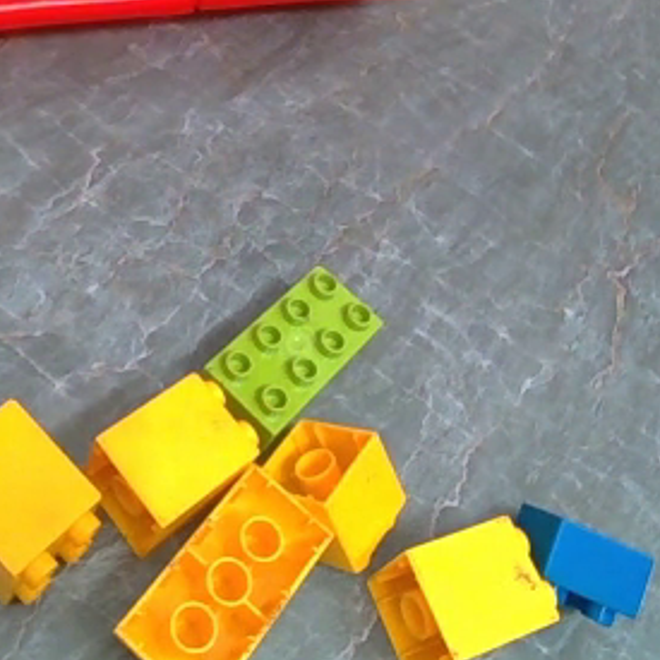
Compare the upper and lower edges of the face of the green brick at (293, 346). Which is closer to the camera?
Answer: the lower edge
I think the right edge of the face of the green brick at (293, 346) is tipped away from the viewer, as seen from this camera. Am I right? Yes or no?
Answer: yes
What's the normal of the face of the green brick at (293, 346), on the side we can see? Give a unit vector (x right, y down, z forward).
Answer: x=0.32, y=-0.48, z=-0.82
